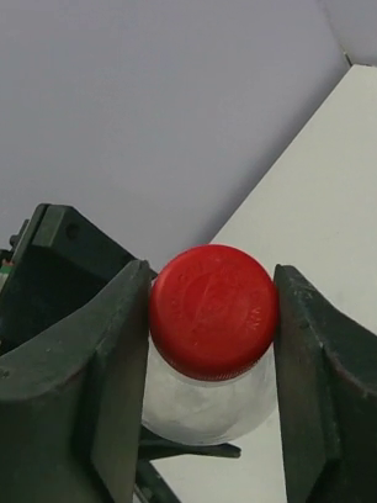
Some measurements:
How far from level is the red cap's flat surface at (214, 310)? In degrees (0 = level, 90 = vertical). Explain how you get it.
Normal (right, down, forward): [-0.04, -0.42, -0.91]
Up: [-0.55, -0.52, -0.65]
Result: 33°
